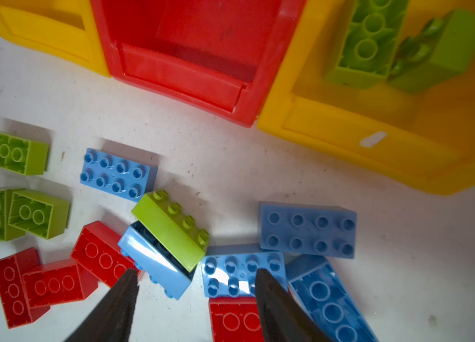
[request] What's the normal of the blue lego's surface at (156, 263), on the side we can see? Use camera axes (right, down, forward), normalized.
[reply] (0.03, 0.03, -1.00)
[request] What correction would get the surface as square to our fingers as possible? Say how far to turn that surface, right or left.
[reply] Turn it right by 13 deg.
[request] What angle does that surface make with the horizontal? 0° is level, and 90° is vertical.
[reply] 1 deg.
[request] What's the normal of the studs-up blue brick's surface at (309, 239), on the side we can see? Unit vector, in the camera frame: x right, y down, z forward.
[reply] (-0.01, 0.01, -1.00)
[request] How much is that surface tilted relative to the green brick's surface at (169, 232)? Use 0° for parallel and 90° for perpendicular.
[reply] 4 deg.
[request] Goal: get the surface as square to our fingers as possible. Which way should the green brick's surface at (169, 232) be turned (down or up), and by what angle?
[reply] Turn it down by 28 deg.
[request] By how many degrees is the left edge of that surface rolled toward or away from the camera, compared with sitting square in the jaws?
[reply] Away from the camera by 10 deg.
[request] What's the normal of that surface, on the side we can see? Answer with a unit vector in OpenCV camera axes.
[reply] (0.05, -0.01, -1.00)
